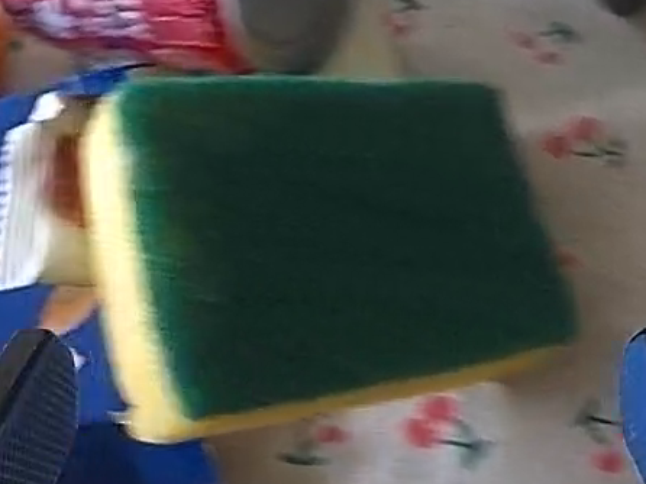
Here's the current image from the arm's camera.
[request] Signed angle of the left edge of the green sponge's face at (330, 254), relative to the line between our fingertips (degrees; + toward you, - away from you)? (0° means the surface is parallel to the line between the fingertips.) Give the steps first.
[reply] Normal (right, down, forward): (0.47, -0.27, -0.84)
Line between the fingertips: (1.00, 0.00, -0.03)
Result: 29
